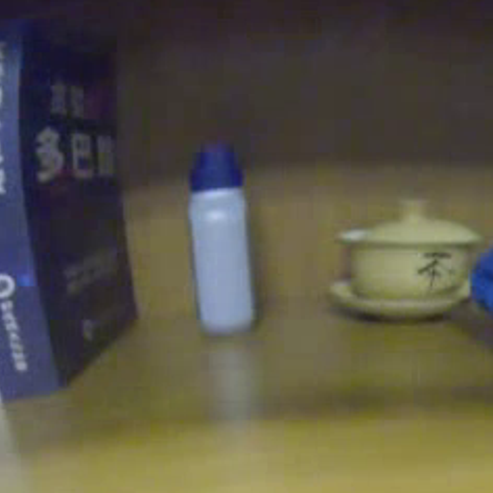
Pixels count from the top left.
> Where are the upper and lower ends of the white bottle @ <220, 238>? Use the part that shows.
<214, 144> and <230, 334>
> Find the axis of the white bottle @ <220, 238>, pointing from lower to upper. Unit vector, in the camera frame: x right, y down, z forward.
(-0.10, -0.99, -0.03)
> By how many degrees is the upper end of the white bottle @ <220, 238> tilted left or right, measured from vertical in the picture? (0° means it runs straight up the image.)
5 degrees left.
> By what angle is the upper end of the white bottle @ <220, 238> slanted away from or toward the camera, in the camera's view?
0 degrees.
